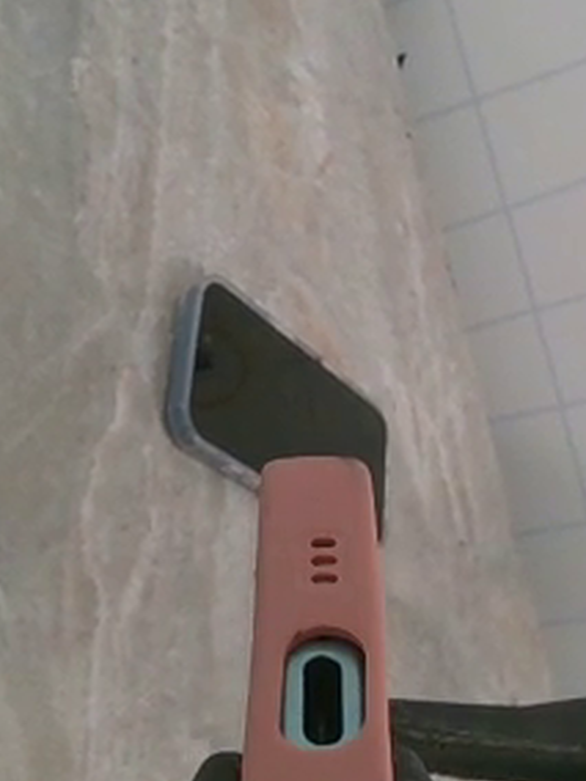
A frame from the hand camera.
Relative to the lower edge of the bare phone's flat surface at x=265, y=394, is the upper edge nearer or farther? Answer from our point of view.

farther

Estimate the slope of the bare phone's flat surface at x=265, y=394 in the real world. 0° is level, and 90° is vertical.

2 deg

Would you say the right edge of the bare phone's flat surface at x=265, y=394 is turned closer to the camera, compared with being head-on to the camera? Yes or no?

no

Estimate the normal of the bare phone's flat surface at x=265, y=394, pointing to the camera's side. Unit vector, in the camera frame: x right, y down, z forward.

x=0.82, y=-0.20, z=-0.54

